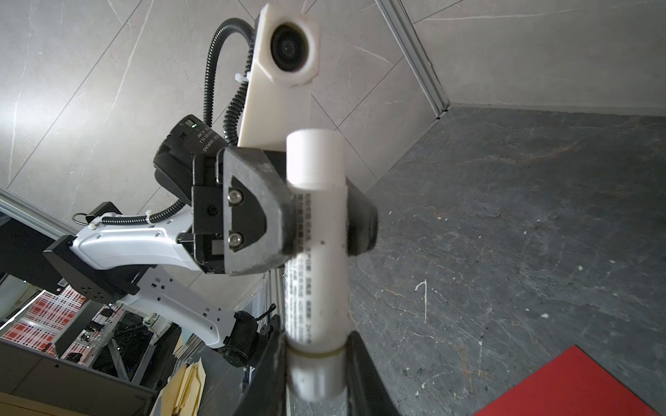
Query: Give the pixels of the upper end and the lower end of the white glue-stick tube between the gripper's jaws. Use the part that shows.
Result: <321, 129> and <316, 401>
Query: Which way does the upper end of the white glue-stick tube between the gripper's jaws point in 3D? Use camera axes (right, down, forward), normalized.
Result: [0.02, -1.00, 0.03]
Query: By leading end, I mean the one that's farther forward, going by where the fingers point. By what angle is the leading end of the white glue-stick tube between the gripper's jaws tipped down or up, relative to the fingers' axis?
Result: 62 degrees up
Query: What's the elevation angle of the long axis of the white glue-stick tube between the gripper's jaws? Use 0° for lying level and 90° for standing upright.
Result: 36 degrees
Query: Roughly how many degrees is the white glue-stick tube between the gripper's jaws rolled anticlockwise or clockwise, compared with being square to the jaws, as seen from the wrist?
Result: 1 degree clockwise
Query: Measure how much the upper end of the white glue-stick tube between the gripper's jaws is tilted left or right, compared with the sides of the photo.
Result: 1 degree right
